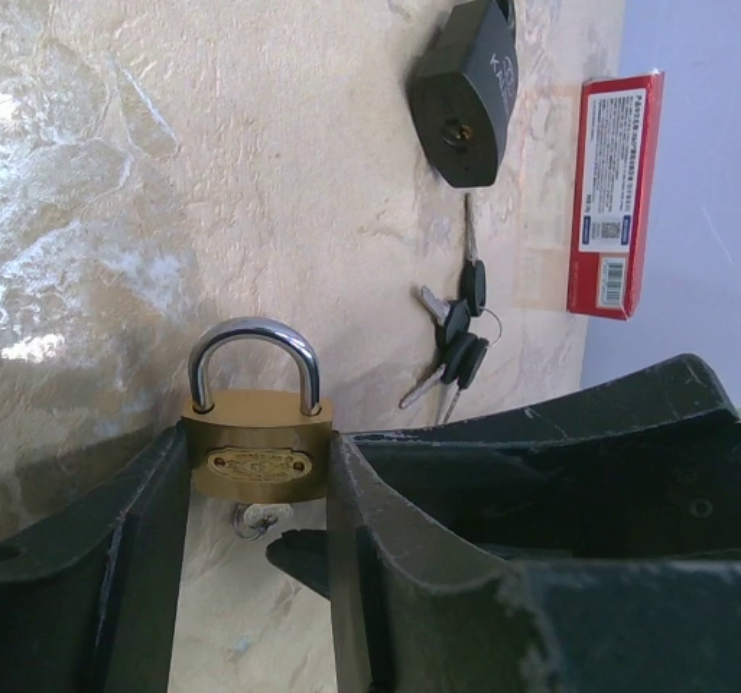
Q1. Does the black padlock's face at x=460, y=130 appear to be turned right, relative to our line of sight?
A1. no

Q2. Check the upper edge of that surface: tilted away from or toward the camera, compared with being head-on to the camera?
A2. toward

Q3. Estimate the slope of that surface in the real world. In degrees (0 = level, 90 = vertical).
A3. 87°

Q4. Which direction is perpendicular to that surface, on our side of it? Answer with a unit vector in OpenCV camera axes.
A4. (-0.34, 0.85, -0.41)

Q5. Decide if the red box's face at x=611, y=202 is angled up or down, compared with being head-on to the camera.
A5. down

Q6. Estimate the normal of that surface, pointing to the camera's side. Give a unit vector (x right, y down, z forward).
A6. (-0.41, 0.44, -0.80)

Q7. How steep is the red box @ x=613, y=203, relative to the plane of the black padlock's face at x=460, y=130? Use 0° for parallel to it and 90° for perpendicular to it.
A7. 32°

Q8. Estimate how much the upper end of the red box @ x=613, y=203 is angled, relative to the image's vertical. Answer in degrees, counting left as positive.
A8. -5

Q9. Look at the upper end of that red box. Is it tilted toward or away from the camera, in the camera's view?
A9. toward

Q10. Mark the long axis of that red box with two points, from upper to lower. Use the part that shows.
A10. x=623, y=77 and x=603, y=318

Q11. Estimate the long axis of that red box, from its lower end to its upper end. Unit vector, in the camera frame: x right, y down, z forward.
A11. (-0.10, -0.89, -0.44)

